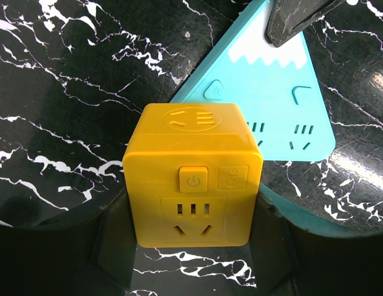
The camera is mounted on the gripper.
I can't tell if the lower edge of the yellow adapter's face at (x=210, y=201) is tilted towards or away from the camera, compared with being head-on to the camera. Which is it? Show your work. Normal (right, down, forward): x=0.01, y=0.48, z=-0.88
Result: Away from the camera.
